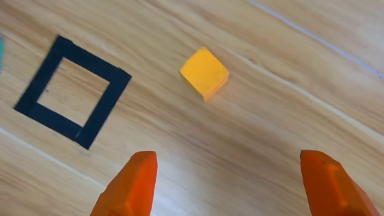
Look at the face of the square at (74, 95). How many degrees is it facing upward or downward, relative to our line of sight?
12° upward
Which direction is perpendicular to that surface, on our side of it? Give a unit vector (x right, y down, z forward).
[-0.06, -0.17, -0.98]
